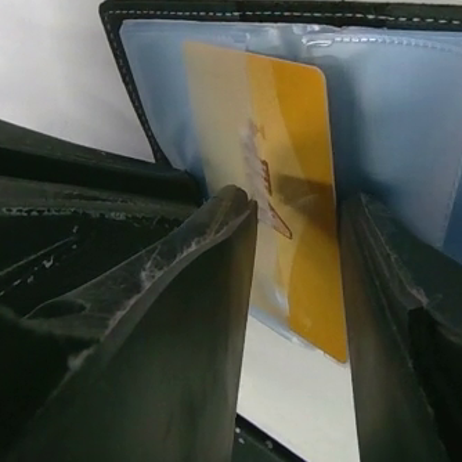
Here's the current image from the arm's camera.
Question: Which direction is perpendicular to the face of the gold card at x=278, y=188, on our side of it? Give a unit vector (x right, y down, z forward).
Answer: [-0.72, 0.45, -0.53]

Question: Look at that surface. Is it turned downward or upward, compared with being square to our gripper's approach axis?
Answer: Up.

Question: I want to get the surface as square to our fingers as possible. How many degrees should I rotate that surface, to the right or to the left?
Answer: Turn it right by 42°.

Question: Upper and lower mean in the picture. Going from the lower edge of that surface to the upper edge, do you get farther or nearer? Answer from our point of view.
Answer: Nearer.

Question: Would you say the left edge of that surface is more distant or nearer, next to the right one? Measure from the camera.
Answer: More distant.

